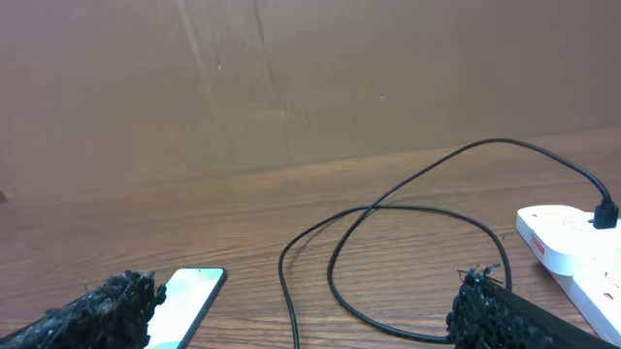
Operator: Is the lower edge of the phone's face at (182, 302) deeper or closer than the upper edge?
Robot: Closer
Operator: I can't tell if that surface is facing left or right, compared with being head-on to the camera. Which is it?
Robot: Left
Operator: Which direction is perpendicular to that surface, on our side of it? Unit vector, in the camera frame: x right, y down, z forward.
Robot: (-0.23, -0.88, -0.42)
